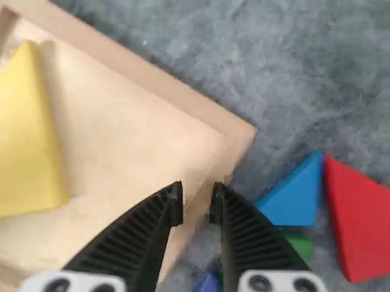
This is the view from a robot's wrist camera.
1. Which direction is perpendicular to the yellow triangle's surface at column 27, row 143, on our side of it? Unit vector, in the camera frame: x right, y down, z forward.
[-0.01, 0.17, -0.98]
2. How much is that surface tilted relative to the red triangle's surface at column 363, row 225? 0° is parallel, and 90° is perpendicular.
4 degrees
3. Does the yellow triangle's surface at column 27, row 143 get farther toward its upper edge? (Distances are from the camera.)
no
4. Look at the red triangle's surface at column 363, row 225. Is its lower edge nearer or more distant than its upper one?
more distant
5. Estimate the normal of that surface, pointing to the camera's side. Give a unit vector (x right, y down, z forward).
[0.06, 0.20, -0.98]
